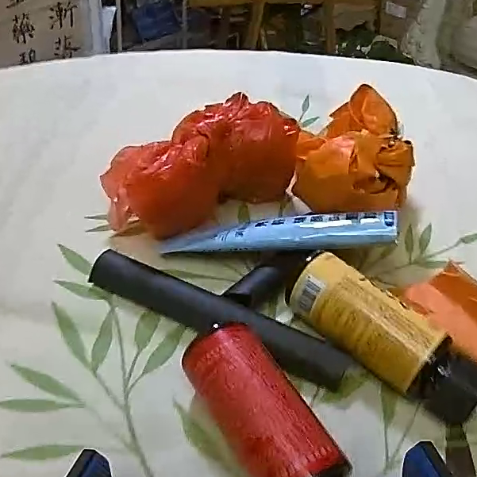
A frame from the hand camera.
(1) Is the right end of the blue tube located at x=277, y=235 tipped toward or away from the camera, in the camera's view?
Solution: toward the camera
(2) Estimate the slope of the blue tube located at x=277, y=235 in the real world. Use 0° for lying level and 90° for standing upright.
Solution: 16 deg
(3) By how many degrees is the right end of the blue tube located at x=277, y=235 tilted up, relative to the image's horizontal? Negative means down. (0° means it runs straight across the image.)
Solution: 4
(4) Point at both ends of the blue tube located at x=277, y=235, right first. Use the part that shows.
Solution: x=399, y=228 and x=155, y=247
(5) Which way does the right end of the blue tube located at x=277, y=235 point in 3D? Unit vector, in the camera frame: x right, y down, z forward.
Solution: (0.95, -0.08, -0.31)
